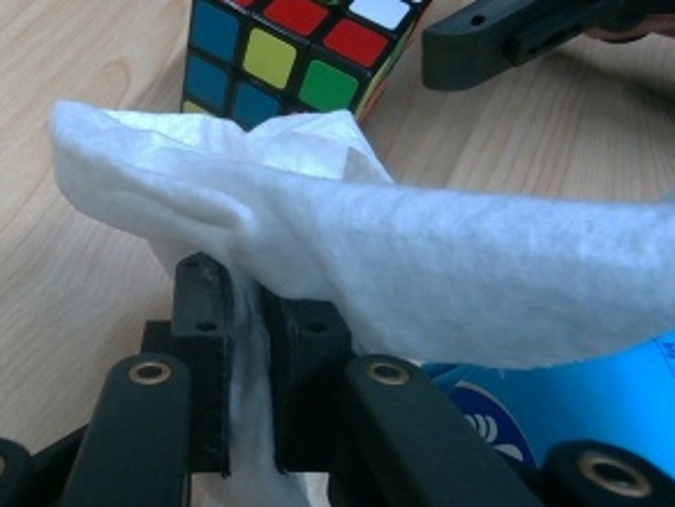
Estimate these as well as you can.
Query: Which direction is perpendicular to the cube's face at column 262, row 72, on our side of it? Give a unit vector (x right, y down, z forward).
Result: [-0.34, 0.68, -0.65]
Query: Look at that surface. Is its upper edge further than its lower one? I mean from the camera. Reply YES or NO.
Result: NO
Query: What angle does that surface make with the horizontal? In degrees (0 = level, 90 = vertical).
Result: 87°
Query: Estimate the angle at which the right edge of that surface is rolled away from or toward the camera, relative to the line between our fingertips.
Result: Toward by 30°
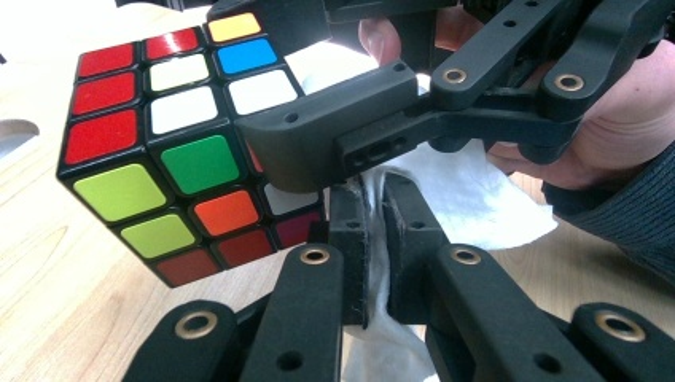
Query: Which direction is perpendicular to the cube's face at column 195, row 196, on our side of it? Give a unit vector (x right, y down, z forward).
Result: [0.37, 0.68, -0.64]
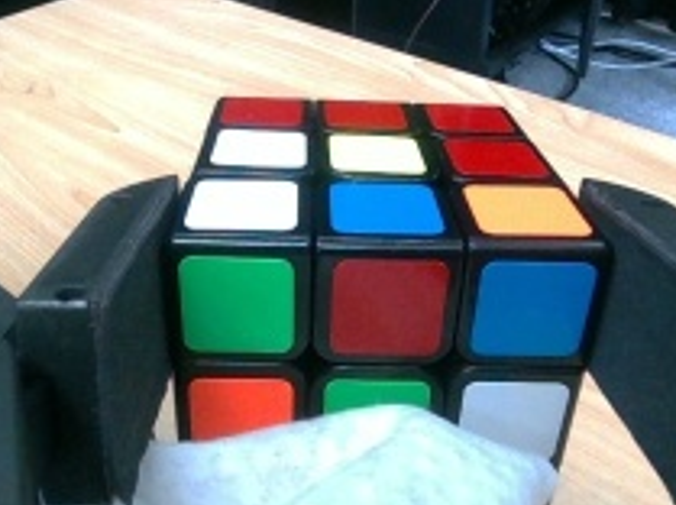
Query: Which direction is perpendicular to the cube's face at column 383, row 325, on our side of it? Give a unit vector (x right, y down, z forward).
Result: [0.06, 0.53, -0.85]
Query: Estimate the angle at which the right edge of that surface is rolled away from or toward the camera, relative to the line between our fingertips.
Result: Away by 1°
